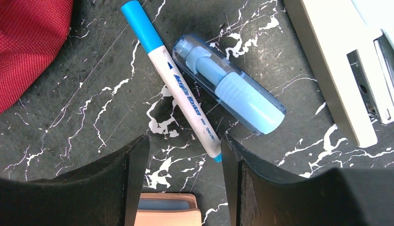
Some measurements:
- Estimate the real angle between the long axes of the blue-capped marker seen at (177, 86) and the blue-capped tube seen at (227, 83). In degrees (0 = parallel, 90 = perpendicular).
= 21 deg.
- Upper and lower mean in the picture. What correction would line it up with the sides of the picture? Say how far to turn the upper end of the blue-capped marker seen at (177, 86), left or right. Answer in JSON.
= {"turn": "right", "degrees": 31}
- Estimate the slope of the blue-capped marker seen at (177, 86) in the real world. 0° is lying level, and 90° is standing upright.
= 6 deg.
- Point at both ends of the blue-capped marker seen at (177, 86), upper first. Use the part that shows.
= (127, 2) and (221, 160)
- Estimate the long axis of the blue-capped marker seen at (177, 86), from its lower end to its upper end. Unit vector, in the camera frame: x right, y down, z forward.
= (-0.50, -0.84, -0.19)
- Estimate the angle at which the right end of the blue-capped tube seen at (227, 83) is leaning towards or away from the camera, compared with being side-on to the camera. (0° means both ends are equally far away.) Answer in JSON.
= {"direction": "away", "degrees": 4}
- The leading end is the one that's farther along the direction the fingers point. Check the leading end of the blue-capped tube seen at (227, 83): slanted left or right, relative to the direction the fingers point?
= Left.
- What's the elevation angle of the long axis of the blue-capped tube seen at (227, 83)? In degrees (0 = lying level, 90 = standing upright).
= 8 deg.
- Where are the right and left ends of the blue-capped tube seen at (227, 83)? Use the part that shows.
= (277, 126) and (177, 41)
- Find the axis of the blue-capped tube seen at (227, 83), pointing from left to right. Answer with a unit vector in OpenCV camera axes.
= (0.77, 0.64, 0.04)
